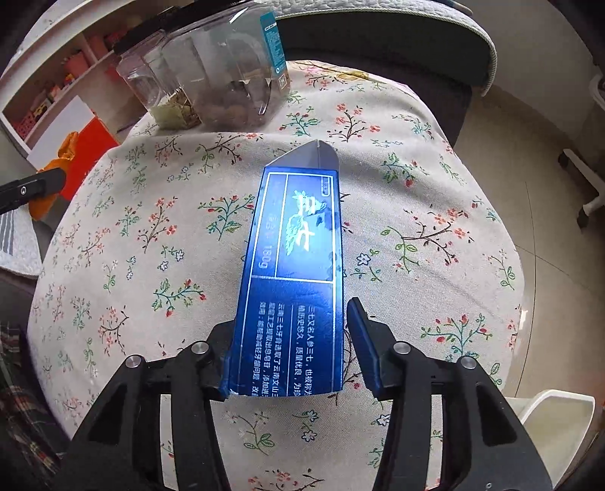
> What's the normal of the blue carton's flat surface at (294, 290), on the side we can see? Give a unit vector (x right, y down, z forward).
x=0.02, y=-0.40, z=-0.92
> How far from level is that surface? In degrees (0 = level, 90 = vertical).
9°
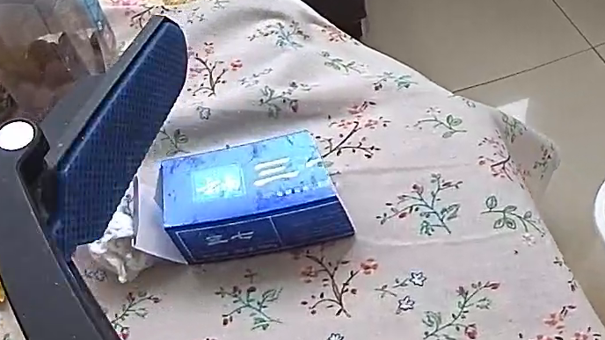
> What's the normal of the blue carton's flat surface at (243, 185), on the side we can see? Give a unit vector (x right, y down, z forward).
x=-0.18, y=-0.55, z=-0.82
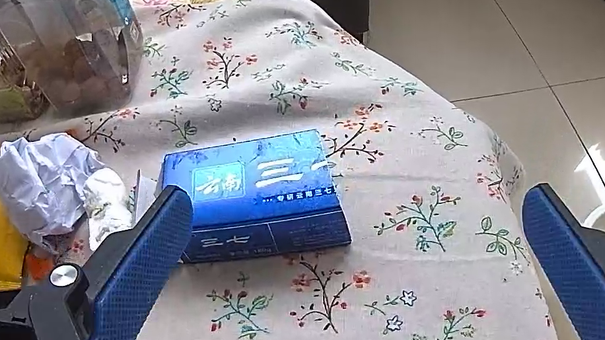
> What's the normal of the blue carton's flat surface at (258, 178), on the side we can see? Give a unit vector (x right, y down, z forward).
x=-0.12, y=-0.52, z=-0.85
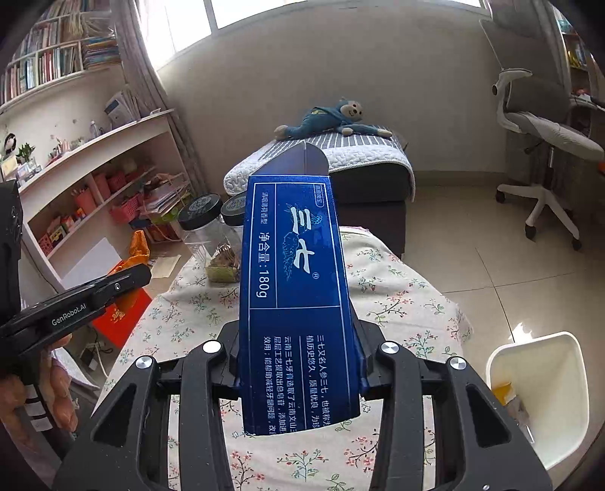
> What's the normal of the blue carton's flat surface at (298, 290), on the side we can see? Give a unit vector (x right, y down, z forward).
x=0.14, y=-0.42, z=-0.90
